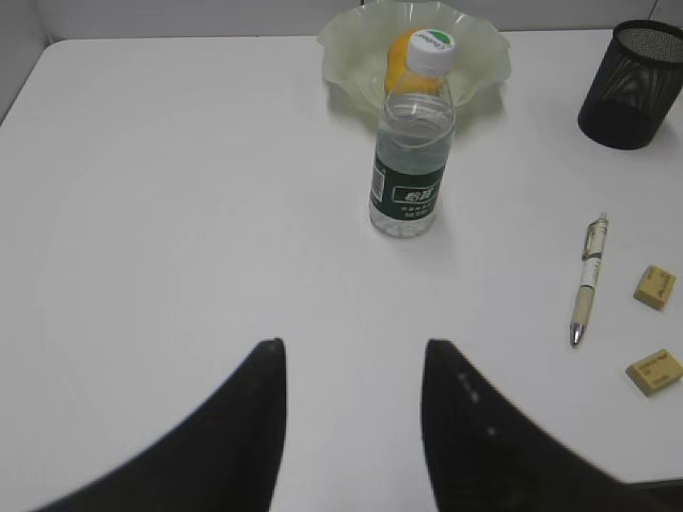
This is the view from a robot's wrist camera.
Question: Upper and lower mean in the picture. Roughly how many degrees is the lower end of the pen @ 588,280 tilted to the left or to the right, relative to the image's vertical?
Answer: To the left by 11 deg

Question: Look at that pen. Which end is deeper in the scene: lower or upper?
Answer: The upper end

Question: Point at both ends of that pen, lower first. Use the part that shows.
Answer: 575,347 and 601,212

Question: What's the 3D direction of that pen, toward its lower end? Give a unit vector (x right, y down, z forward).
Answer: [-0.42, 0.70, -0.58]

